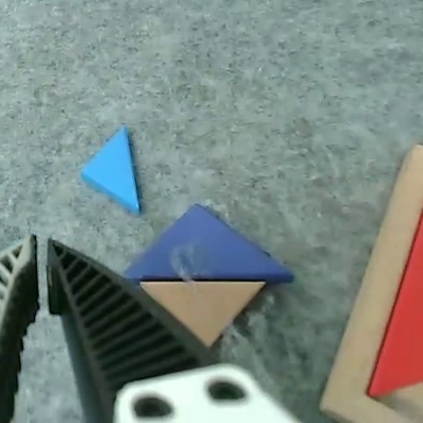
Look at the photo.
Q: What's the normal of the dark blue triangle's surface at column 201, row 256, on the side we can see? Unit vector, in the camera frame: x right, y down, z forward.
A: x=0.01, y=-0.44, z=-0.90
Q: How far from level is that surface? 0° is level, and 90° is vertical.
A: 3°
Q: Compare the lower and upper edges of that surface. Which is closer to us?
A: Lower
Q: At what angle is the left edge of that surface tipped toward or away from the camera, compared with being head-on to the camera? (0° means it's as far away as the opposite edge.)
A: 0°
